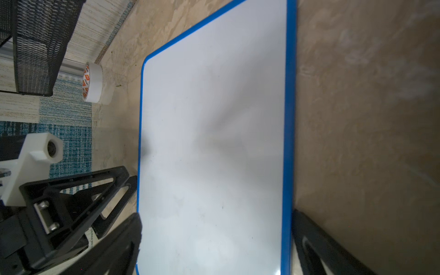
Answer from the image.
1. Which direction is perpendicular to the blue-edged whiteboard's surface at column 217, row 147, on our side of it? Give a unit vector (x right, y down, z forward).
[-0.61, -0.02, -0.79]
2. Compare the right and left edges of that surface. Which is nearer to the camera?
The right edge.
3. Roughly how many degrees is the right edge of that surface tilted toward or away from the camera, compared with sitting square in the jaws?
Toward the camera by 38°.
